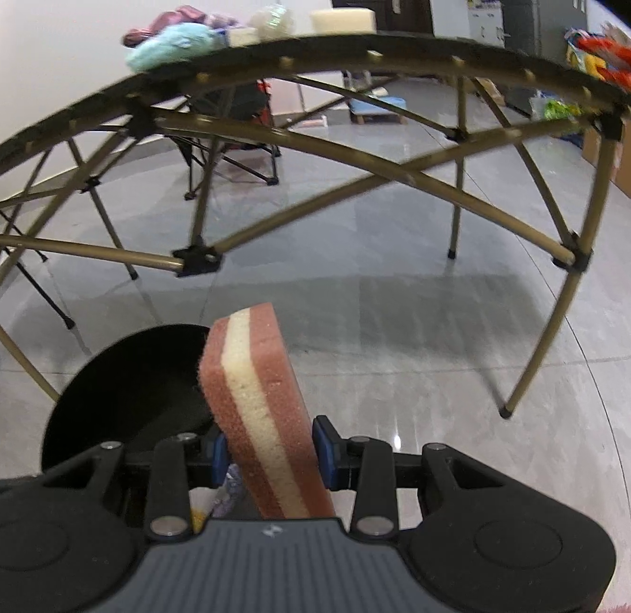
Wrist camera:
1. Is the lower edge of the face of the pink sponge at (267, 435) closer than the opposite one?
No
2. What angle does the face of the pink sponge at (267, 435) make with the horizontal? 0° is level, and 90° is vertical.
60 degrees
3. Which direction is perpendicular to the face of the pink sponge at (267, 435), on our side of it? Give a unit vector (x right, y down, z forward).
(0.17, 0.21, -0.96)
